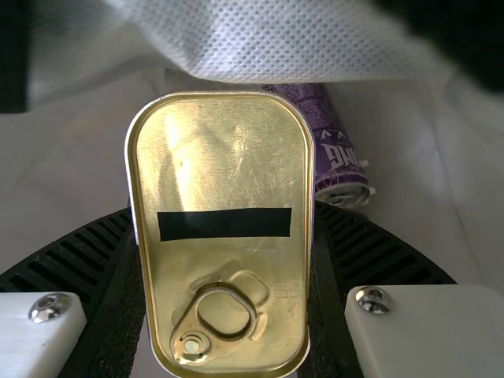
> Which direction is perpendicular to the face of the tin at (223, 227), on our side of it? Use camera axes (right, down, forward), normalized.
x=0.02, y=0.16, z=-0.99
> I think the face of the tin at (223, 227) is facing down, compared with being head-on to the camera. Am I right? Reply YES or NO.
YES
